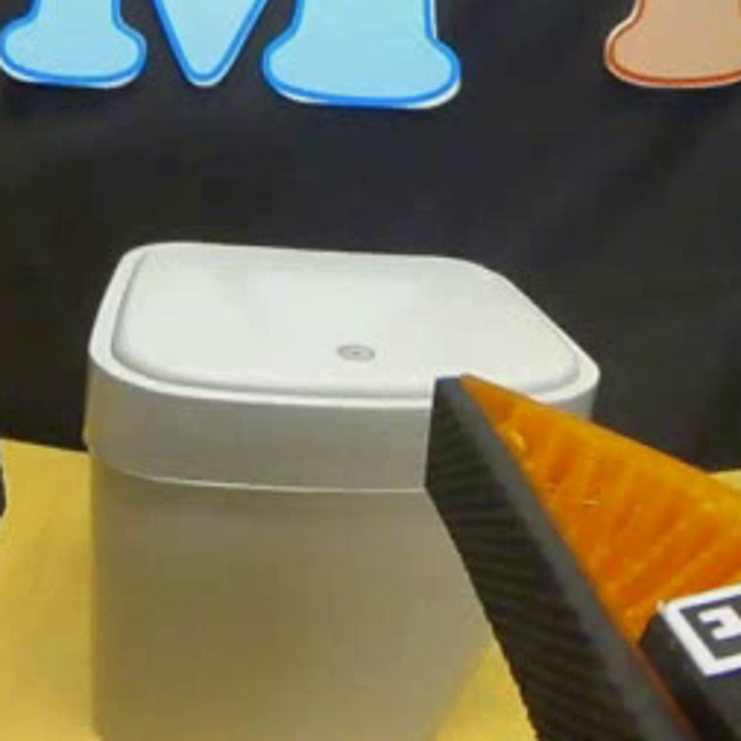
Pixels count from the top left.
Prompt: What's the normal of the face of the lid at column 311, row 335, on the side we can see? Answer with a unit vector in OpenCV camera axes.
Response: x=0.12, y=-0.91, z=-0.40

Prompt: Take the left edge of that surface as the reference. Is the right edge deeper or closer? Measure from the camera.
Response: Deeper.

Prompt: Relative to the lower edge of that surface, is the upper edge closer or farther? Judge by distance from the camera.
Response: Farther.

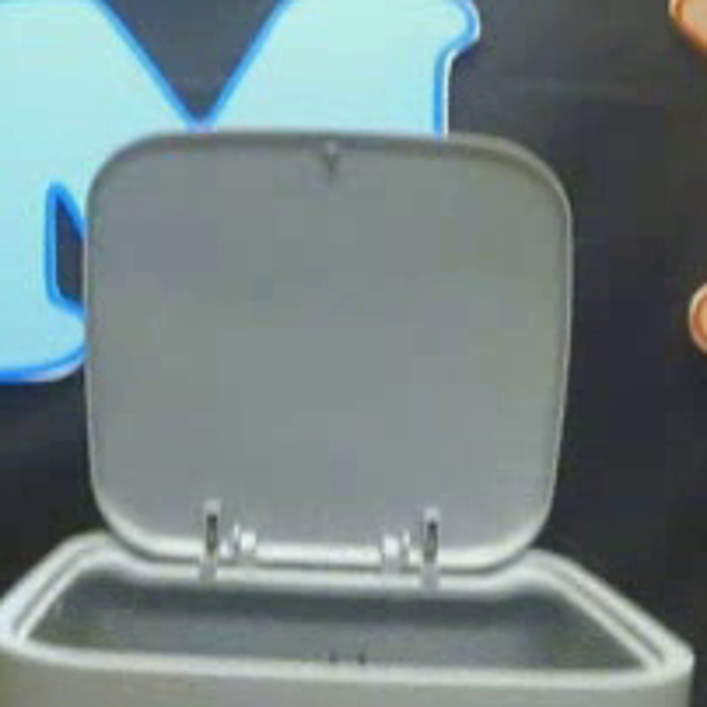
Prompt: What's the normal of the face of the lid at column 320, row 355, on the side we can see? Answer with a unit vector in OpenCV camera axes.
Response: x=0.05, y=0.08, z=-1.00

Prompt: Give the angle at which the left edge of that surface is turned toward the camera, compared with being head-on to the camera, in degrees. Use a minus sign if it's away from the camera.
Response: 1

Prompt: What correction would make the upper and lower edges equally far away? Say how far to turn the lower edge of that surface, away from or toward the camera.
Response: Turn it toward the camera by 5 degrees.

